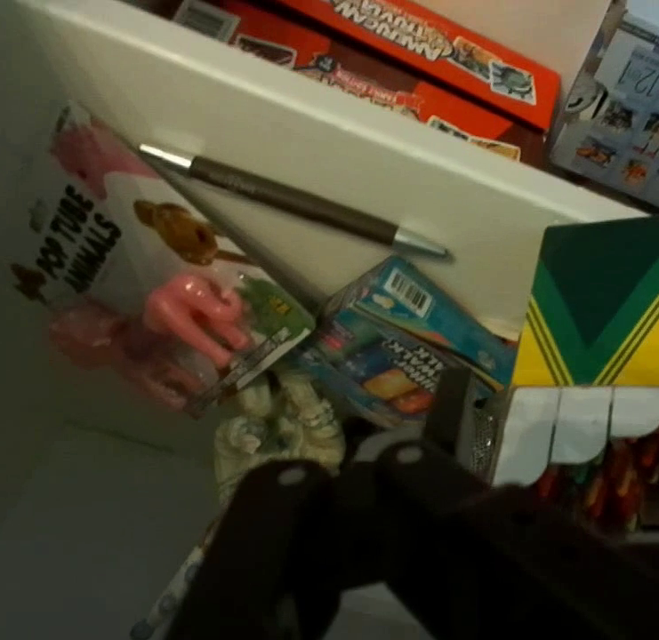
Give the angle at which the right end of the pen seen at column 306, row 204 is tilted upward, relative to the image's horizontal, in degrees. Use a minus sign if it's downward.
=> -19
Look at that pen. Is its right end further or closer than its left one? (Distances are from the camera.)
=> Closer.
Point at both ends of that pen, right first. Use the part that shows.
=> column 449, row 253 and column 138, row 147
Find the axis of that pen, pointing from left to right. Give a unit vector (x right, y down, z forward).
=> x=0.94, y=0.31, z=-0.11
